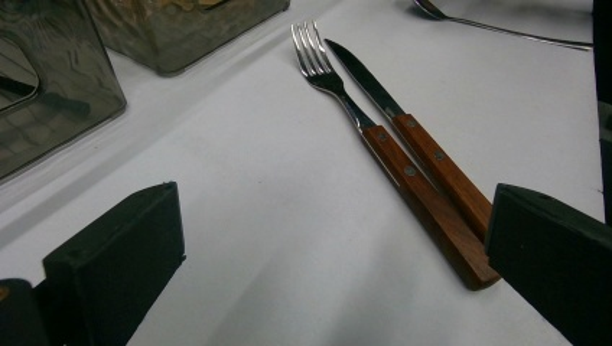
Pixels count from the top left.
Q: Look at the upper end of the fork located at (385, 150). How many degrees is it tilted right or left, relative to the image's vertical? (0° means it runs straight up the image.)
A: Left by 39 degrees
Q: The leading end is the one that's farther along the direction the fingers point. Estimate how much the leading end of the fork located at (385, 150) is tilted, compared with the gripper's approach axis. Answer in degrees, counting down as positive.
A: -31
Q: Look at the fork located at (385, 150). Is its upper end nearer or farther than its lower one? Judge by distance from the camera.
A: Farther
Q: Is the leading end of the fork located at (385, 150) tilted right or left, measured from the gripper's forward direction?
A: Left
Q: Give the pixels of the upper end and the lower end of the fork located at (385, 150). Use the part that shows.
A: (288, 30) and (491, 283)
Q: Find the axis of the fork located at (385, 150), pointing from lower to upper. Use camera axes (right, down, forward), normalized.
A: [-0.38, -0.71, 0.60]
